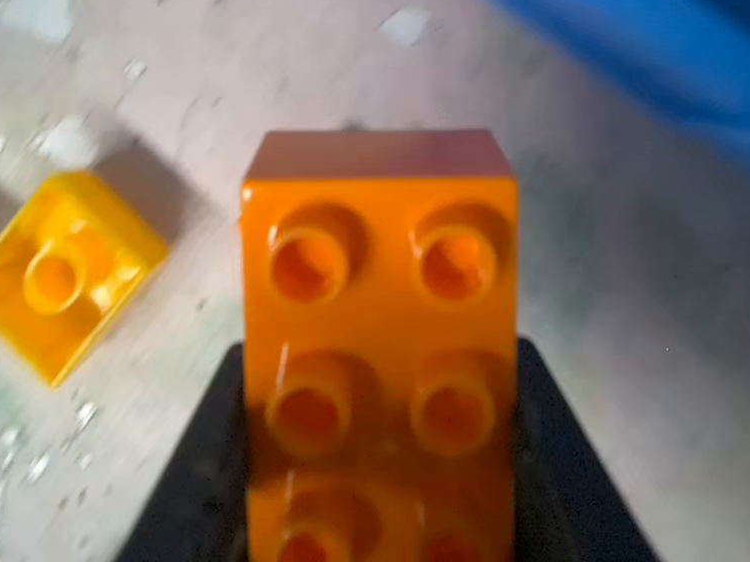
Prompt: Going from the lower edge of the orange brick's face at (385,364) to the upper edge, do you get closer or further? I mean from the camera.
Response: Closer

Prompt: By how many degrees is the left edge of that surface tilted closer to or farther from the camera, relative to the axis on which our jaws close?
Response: 2 deg closer

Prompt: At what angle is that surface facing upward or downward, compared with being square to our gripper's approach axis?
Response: 28 deg up

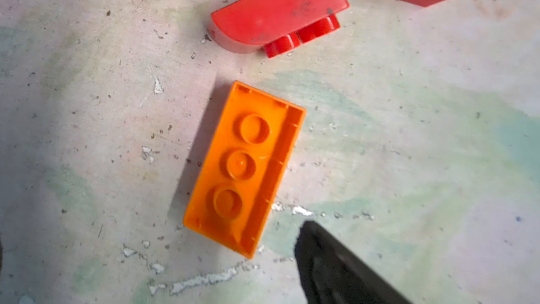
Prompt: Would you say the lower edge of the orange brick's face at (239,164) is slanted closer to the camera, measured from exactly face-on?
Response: No

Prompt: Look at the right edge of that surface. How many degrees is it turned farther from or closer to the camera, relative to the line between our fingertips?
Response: 5 deg closer

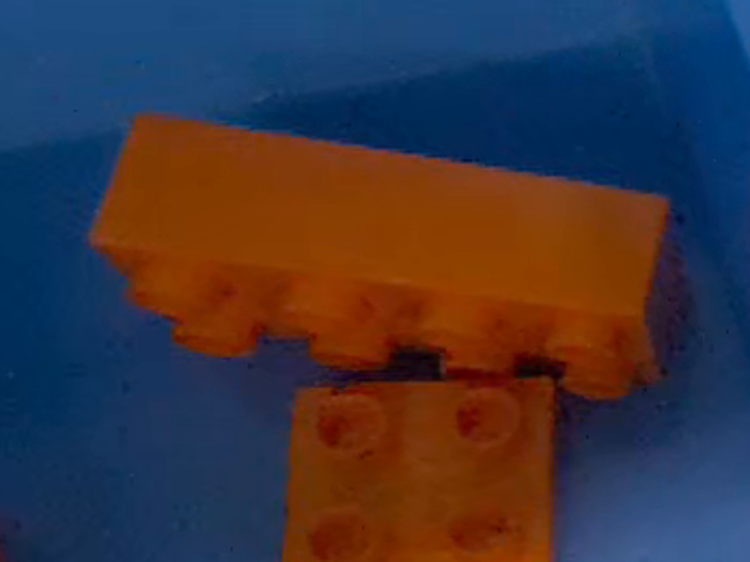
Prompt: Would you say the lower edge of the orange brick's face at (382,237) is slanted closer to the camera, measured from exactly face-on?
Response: Yes

